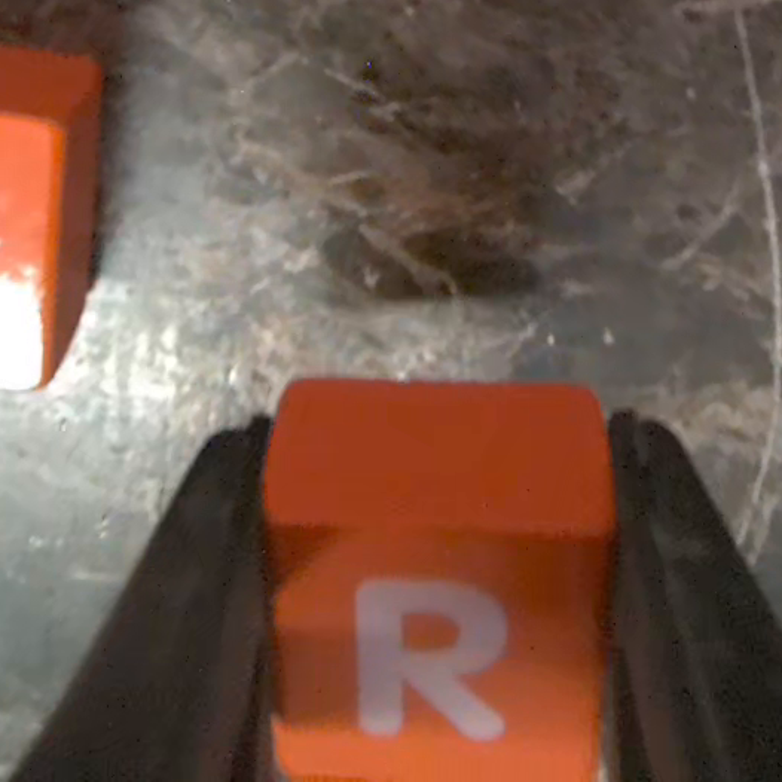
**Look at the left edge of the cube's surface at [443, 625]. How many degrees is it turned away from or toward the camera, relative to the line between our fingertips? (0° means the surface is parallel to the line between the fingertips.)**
0°

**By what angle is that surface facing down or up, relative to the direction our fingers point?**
12° up

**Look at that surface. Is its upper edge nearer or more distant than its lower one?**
nearer

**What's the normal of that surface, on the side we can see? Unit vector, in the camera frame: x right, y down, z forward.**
[-0.03, 0.62, -0.78]

